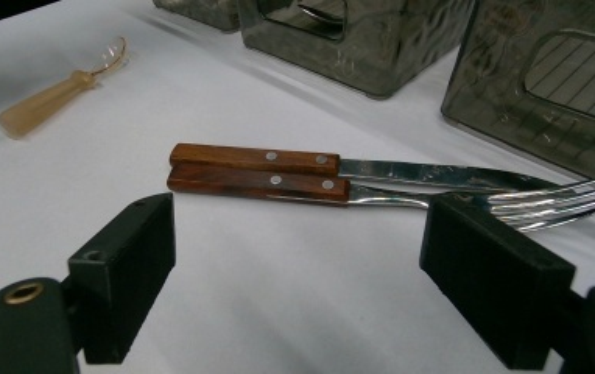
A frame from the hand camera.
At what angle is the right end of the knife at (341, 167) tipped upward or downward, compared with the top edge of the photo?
5 deg downward

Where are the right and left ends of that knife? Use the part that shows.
(554, 187) and (170, 151)

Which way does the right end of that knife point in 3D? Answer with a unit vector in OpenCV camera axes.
(0.99, 0.11, -0.09)

